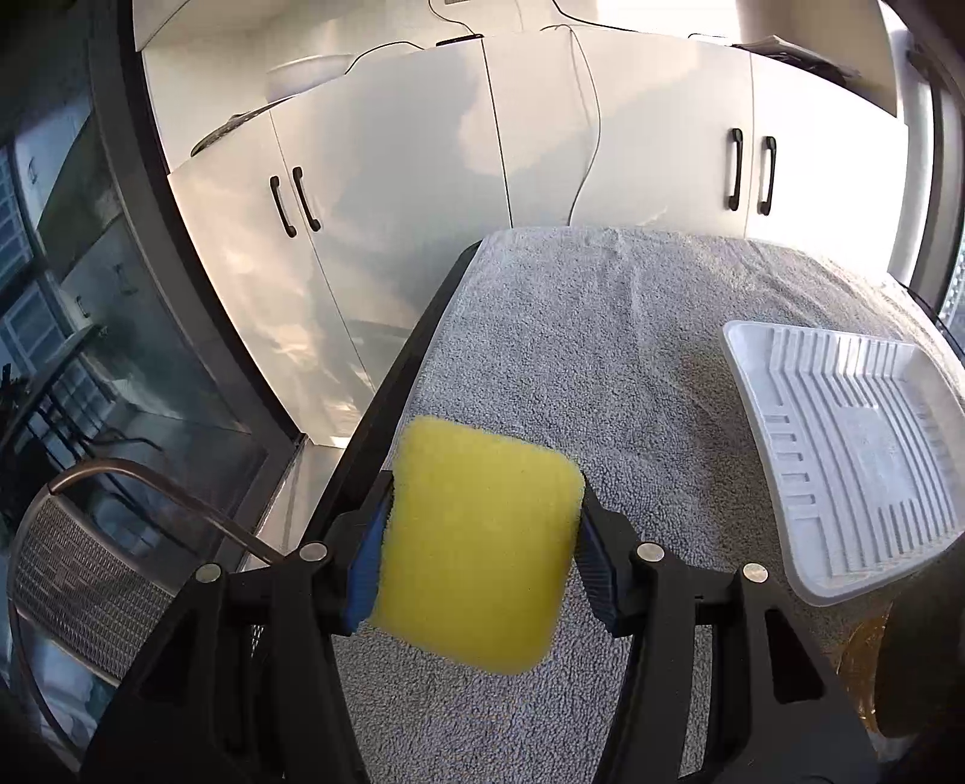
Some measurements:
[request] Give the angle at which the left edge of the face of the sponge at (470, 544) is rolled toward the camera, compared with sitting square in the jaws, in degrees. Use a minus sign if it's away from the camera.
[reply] -2
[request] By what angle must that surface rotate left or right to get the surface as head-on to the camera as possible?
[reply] Turn it 2° right
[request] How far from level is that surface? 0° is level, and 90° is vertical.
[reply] 18°
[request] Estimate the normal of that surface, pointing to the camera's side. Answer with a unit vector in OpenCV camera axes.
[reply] x=-0.01, y=-0.51, z=-0.86
